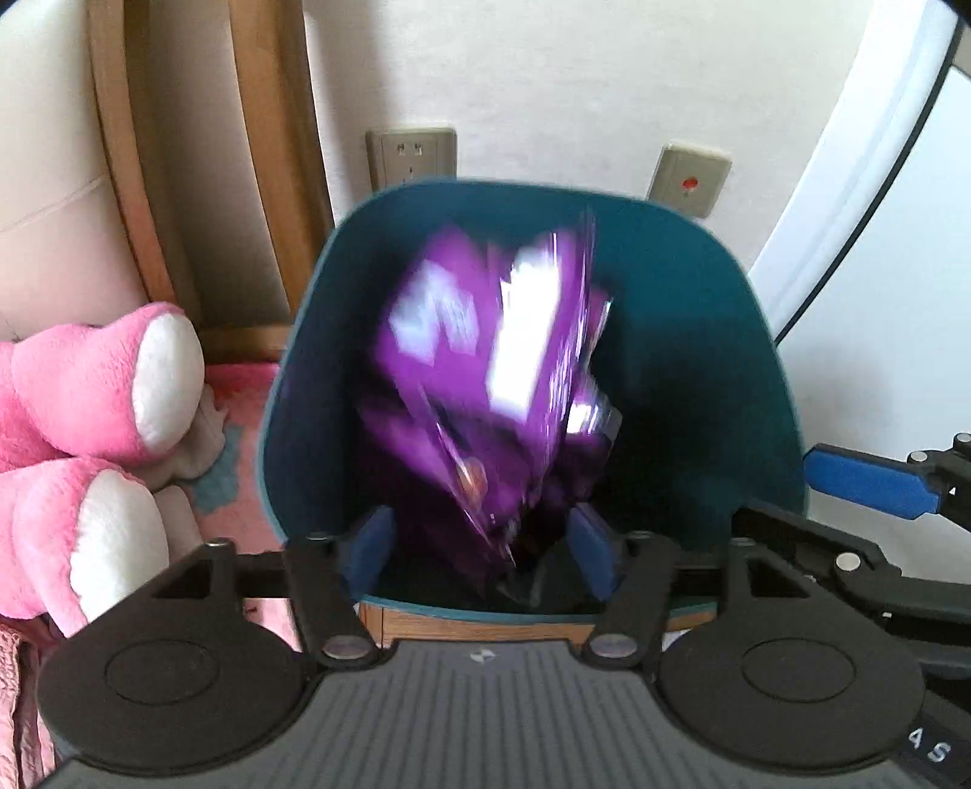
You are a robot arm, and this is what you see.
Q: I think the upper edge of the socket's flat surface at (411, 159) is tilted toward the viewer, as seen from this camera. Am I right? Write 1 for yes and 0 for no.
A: 1
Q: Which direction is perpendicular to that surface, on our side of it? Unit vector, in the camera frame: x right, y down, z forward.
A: [0.09, 0.84, -0.54]
